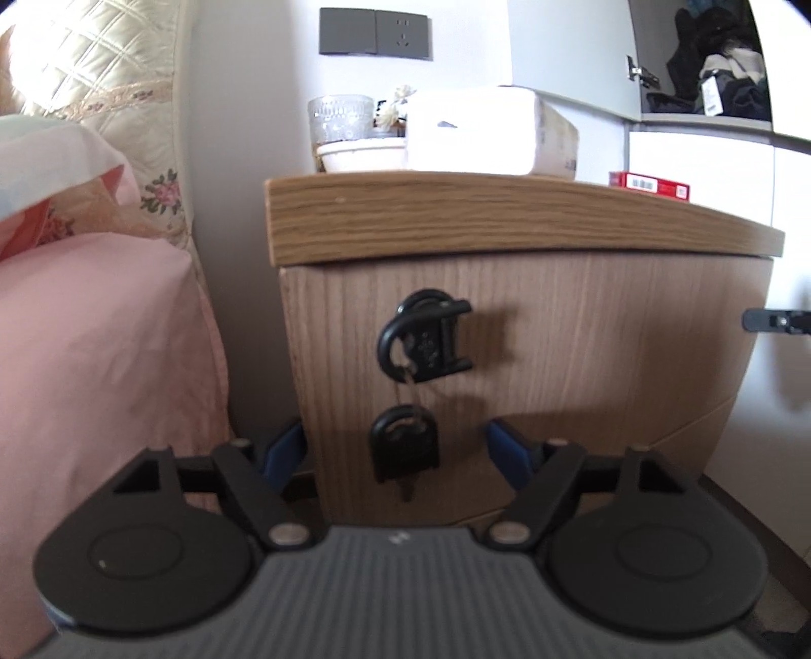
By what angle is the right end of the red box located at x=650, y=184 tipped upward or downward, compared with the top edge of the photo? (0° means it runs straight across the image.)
12 degrees down
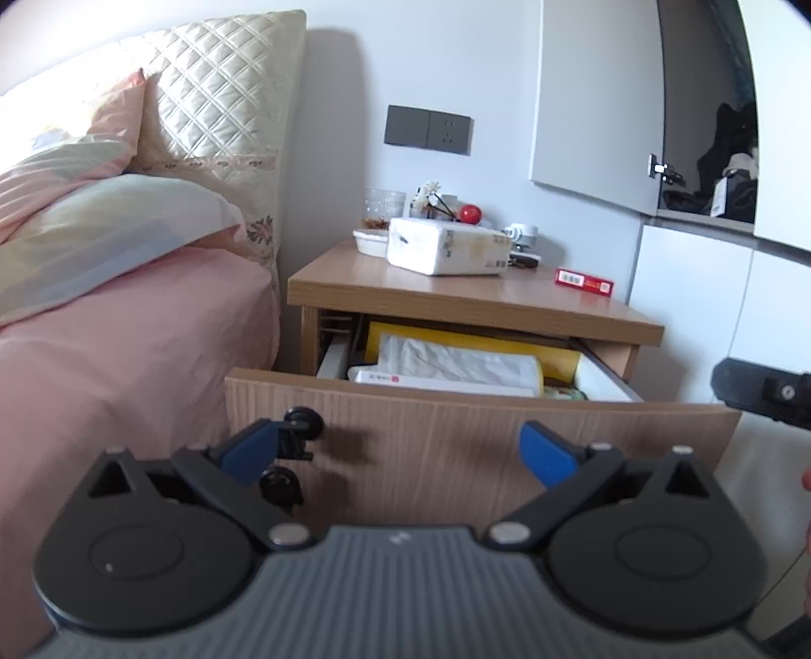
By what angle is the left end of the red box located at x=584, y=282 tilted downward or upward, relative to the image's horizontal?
15 degrees up
